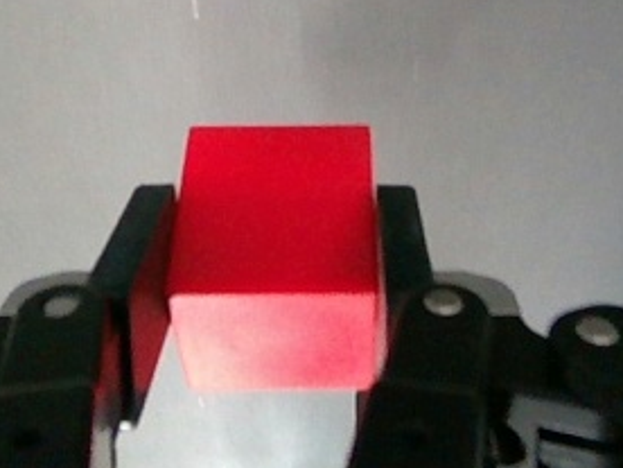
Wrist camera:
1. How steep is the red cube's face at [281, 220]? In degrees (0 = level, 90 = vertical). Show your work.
Normal (right, down, forward): (-0.04, -0.51, -0.86)
Up: (-0.03, 0.83, -0.56)
Result: 87 degrees.
